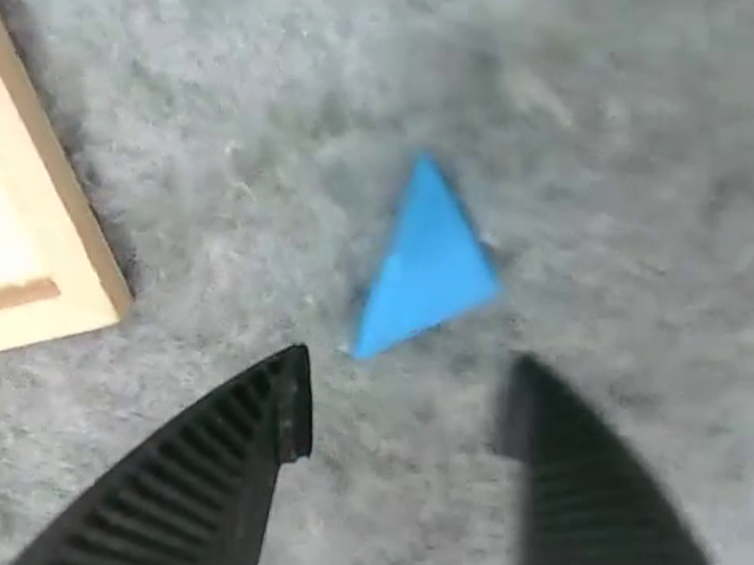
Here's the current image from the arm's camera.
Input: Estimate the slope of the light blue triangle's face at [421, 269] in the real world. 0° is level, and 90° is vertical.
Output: 3 degrees
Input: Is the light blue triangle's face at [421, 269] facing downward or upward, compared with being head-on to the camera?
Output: Down
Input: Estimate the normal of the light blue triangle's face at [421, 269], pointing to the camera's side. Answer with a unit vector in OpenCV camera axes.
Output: [-0.01, 0.45, -0.89]
